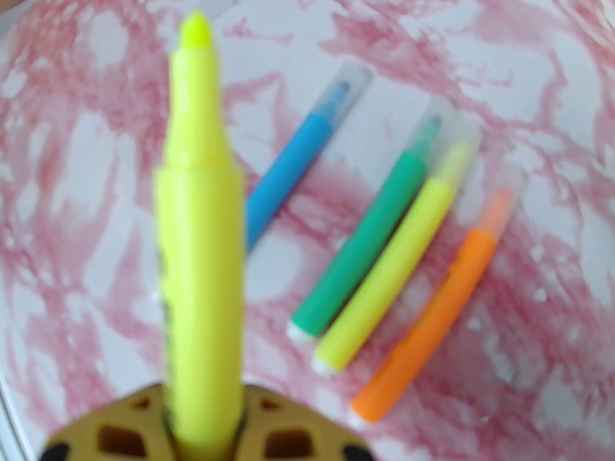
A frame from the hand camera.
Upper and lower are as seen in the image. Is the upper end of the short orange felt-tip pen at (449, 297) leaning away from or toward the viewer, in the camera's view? away
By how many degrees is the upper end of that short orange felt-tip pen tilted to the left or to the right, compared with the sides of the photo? right by 32°
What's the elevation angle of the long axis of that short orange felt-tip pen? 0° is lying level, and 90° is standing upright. 4°
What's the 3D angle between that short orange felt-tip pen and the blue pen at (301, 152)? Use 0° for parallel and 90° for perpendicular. 1°
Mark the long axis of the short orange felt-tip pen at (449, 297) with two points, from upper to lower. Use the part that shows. (516, 165) and (360, 417)
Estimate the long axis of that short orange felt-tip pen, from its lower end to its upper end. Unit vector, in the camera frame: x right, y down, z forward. [0.59, -0.80, 0.13]
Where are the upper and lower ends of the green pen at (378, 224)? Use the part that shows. (445, 101) and (296, 342)
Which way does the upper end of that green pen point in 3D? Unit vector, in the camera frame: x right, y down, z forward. [0.56, -0.82, 0.11]
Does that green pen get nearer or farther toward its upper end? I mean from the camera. farther
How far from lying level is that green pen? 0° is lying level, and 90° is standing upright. 2°
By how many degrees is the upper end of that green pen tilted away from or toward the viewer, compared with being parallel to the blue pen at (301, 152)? toward by 1°
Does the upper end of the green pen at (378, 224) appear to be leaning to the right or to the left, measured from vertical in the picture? right
